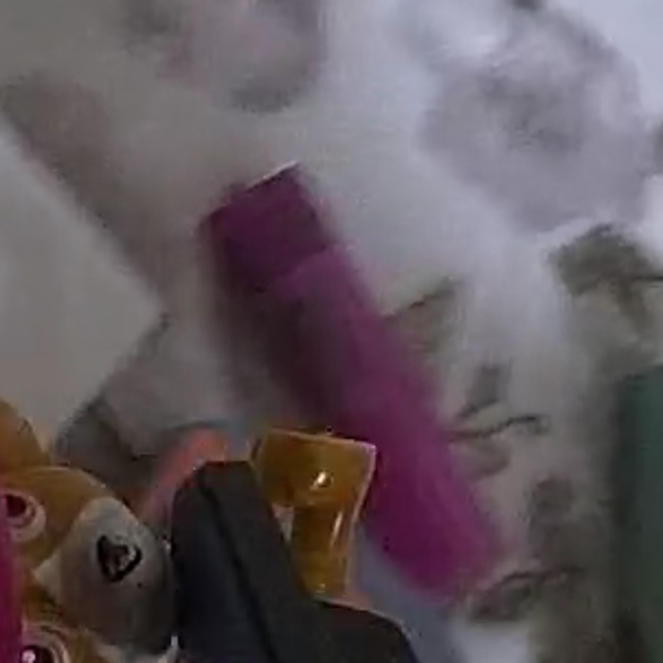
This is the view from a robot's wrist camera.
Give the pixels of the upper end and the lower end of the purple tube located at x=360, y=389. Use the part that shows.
x=237, y=190 and x=478, y=589
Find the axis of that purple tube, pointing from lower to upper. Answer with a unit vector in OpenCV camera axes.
x=-0.52, y=-0.83, z=-0.18
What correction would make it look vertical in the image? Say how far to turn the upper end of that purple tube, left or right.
turn it right by 31°
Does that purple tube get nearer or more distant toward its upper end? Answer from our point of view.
nearer
